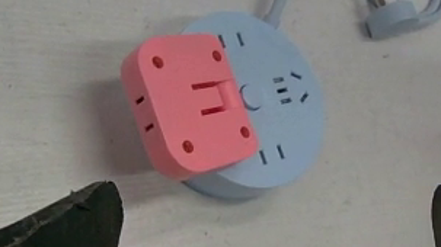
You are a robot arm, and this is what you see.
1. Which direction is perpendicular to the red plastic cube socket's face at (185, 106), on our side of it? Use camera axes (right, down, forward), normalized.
x=0.60, y=-0.32, z=-0.73
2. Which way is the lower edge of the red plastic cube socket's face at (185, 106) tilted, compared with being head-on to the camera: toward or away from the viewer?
toward the viewer
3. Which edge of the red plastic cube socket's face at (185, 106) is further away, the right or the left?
the right edge
